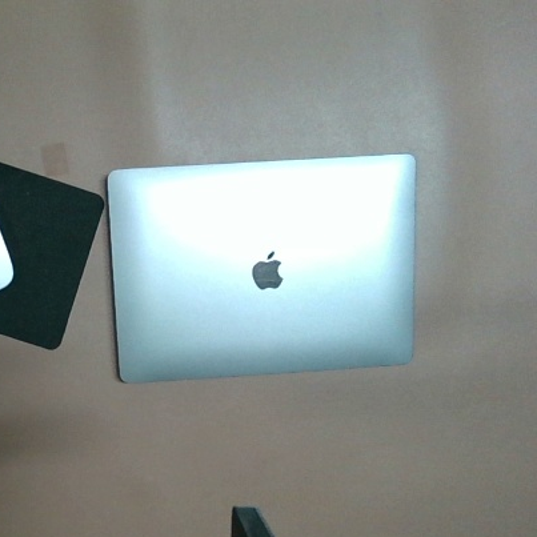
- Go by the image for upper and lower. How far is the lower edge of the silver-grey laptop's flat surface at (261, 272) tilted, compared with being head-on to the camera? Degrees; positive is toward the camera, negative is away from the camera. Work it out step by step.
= Normal (right, down, forward): x=0.30, y=0.04, z=-0.95
Result: -3
